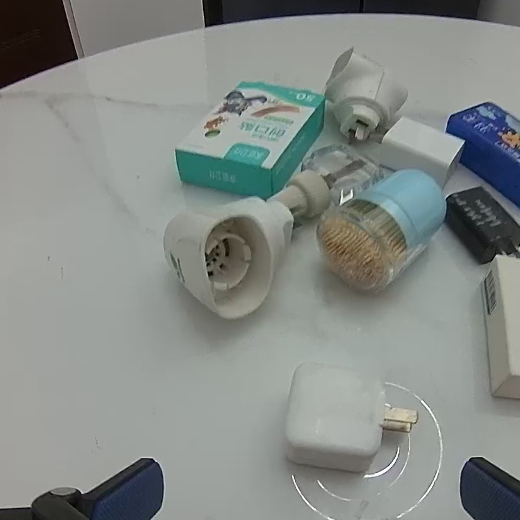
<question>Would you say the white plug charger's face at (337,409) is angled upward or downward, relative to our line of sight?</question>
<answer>Up.</answer>
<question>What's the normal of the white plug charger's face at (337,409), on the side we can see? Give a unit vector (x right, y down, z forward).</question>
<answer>[-0.07, -0.65, -0.76]</answer>
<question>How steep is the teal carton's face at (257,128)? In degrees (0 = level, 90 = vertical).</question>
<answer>1°.</answer>
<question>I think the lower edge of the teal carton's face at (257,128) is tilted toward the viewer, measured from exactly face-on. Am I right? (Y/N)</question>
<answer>Y</answer>
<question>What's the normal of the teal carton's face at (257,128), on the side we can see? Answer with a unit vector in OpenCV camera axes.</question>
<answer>[-0.06, -0.64, -0.77]</answer>
